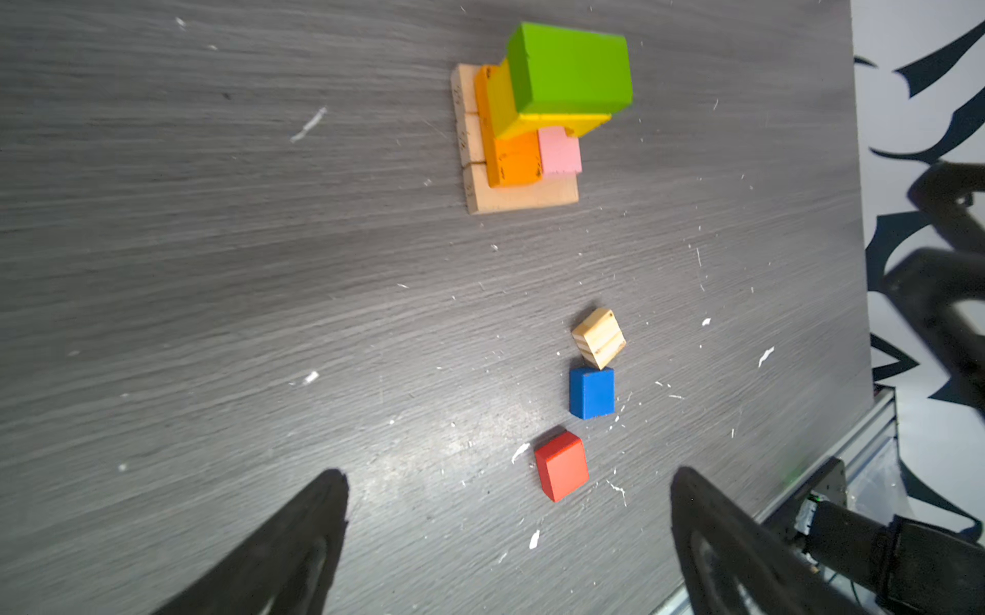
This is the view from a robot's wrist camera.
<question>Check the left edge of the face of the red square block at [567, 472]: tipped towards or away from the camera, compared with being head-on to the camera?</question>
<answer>Towards the camera</answer>
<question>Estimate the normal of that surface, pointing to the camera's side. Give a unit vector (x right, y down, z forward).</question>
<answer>x=0.41, y=0.06, z=-0.91</answer>
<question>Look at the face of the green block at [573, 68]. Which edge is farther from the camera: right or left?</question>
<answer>The right edge</answer>
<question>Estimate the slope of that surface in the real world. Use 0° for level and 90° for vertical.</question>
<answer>2 degrees</answer>
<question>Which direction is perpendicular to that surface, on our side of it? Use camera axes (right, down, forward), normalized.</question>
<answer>x=0.43, y=0.08, z=-0.90</answer>
